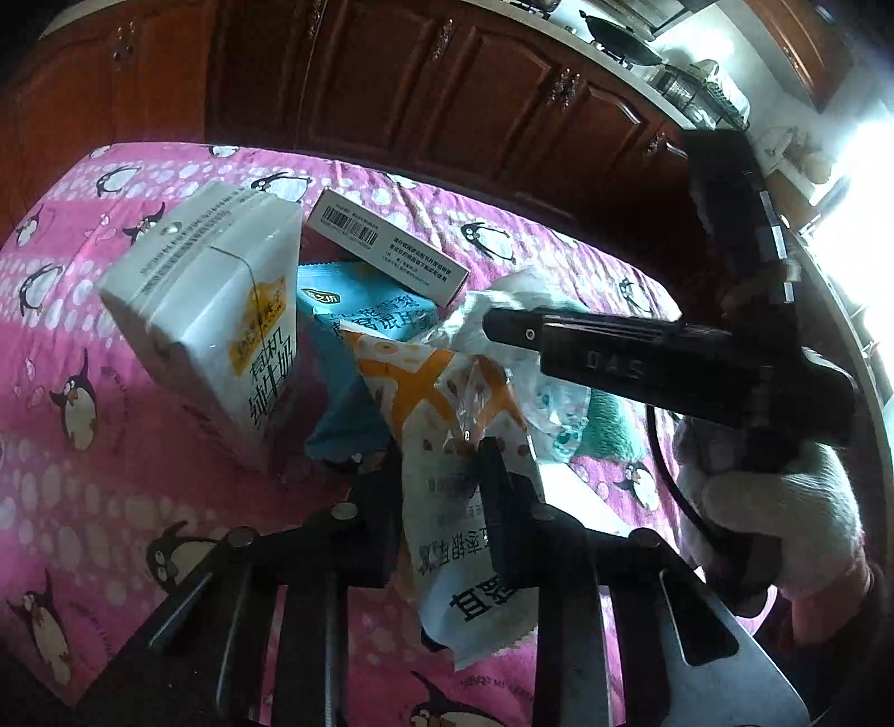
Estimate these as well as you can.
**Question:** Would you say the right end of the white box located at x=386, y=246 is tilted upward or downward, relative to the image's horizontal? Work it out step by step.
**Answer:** Ends: right x=457, y=292; left x=315, y=204
Result: Down

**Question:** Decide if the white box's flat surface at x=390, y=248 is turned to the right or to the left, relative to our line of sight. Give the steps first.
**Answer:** Normal (right, down, forward): [-0.08, 0.25, -0.97]
Result: Left

